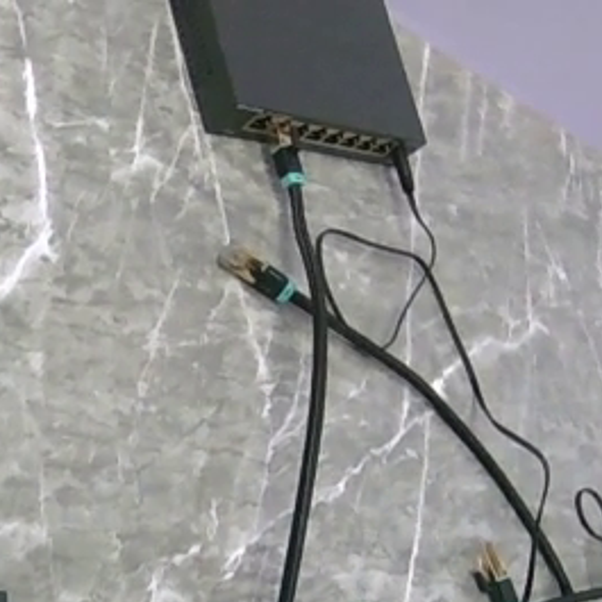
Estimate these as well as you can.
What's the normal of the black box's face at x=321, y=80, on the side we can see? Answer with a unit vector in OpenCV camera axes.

[0.69, -0.42, -0.59]

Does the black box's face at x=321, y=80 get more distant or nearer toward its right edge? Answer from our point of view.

more distant

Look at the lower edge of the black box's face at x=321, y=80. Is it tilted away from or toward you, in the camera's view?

toward

